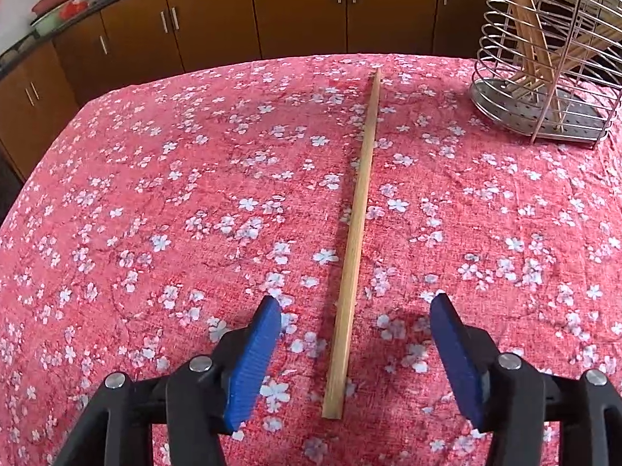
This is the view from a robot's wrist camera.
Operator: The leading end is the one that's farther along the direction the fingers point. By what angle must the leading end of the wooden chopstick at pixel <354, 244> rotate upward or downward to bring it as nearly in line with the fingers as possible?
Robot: turn it 37° down
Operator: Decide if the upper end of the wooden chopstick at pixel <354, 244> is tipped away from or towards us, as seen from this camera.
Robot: away
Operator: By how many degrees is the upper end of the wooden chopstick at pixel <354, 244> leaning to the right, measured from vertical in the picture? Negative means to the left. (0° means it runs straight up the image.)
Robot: 8
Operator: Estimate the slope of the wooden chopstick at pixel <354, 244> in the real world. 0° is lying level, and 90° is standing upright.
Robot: 0°
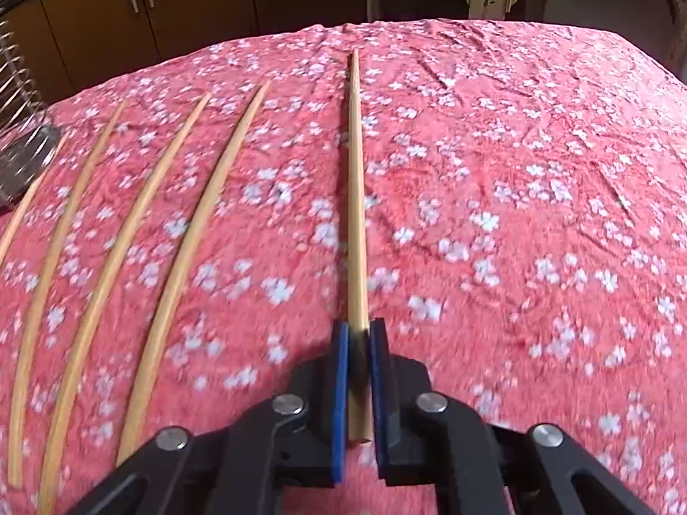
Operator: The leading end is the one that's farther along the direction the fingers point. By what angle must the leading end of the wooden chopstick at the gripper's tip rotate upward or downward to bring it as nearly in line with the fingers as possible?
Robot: turn it 37° down
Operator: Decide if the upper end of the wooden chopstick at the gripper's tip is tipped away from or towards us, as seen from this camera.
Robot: away
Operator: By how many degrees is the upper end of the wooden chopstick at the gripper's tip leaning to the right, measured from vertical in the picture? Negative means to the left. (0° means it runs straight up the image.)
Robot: -1
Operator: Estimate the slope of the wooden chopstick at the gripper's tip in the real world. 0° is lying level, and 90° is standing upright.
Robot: 0°
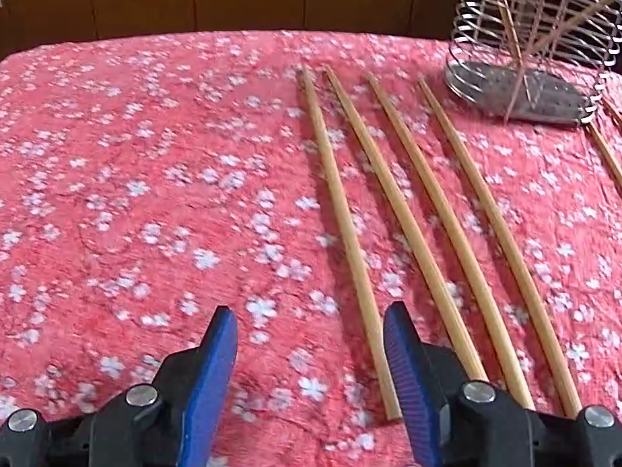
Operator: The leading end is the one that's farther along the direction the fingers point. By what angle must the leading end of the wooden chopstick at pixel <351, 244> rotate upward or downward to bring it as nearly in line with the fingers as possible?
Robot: turn it 30° down
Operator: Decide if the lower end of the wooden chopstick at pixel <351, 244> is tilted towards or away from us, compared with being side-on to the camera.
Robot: towards
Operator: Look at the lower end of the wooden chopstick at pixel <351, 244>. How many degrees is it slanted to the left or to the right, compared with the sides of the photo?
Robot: 15° right
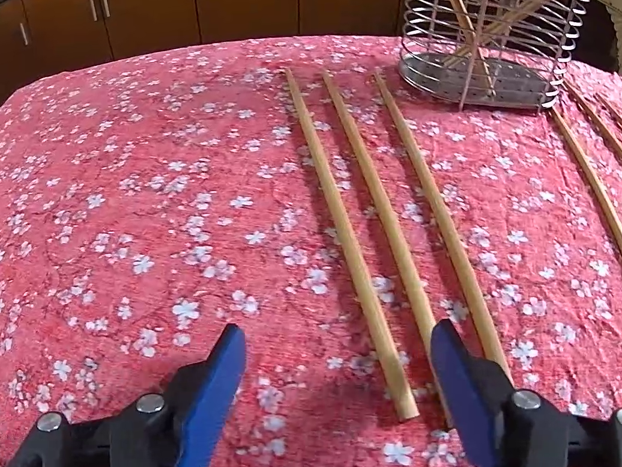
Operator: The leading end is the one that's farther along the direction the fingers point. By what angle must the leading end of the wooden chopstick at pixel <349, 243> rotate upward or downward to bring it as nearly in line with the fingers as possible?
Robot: turn it 35° down
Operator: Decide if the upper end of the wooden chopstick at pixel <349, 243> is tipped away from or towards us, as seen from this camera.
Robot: away
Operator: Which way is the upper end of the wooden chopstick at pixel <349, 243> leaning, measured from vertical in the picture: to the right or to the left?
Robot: left
